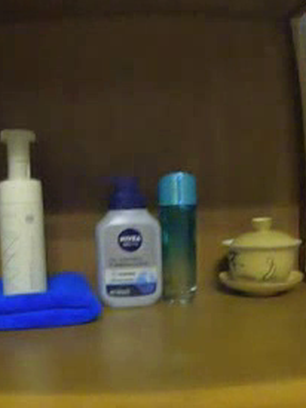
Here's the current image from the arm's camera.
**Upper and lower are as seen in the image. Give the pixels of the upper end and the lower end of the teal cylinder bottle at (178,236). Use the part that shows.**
(175,171) and (180,302)

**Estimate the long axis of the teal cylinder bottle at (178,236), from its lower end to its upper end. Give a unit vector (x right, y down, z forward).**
[-0.05, -1.00, -0.06]

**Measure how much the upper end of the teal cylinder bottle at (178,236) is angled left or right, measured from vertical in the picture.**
2 degrees left

